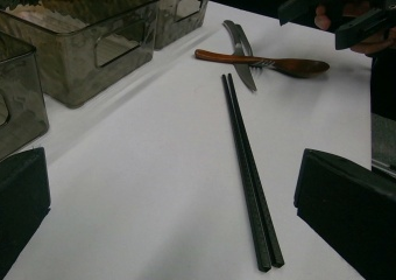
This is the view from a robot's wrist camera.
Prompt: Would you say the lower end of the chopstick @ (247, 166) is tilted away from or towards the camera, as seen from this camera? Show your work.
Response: Ends: lower (271, 271); upper (226, 74)
Axis, upper to lower (right, down, forward): x=0.04, y=0.69, z=-0.72
Result: towards the camera

